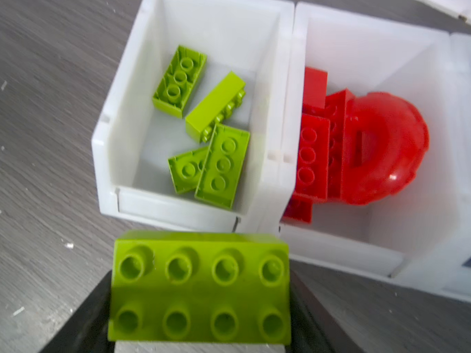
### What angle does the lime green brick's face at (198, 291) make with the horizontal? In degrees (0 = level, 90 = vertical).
11°

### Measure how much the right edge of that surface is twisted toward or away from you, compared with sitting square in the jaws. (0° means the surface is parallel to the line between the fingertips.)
0°

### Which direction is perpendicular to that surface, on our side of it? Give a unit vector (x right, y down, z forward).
x=0.15, y=-0.02, z=-0.99

